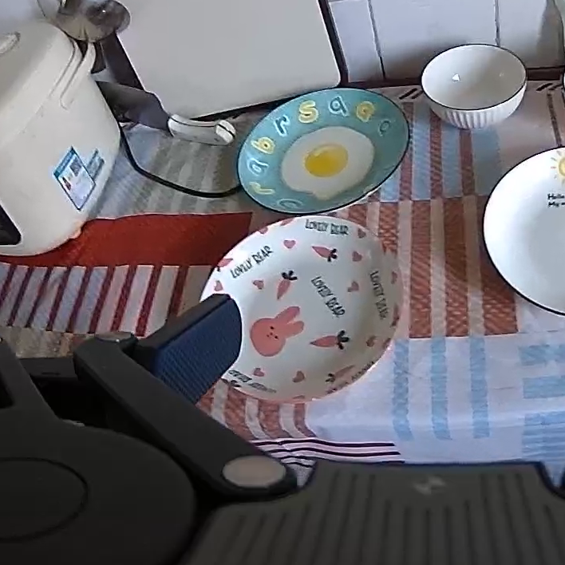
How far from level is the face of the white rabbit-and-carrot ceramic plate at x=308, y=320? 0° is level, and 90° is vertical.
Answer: 1 degree
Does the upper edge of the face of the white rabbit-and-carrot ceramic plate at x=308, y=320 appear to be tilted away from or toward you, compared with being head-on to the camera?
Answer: away from me
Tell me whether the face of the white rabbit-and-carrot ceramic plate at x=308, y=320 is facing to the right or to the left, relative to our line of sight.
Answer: to the left
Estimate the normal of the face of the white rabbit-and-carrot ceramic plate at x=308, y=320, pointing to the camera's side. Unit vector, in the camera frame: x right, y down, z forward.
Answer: [-0.32, -0.51, -0.80]
